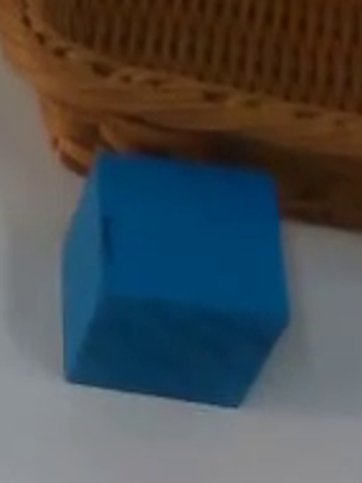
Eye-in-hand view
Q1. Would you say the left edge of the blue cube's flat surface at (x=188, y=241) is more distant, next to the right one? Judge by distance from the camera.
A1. no

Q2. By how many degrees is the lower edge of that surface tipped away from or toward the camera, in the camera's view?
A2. toward the camera by 37°

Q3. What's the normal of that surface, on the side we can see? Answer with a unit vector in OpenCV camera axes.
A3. [0.24, -0.59, -0.77]

